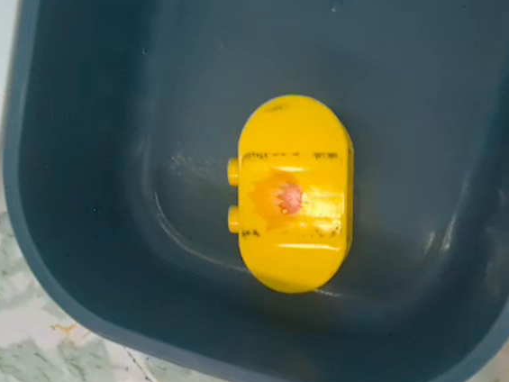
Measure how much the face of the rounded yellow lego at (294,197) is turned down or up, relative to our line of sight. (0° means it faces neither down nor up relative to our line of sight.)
0 deg

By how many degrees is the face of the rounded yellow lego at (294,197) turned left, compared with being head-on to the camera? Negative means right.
9

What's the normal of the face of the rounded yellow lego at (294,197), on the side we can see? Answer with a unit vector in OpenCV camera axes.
x=-0.23, y=-0.01, z=-0.97

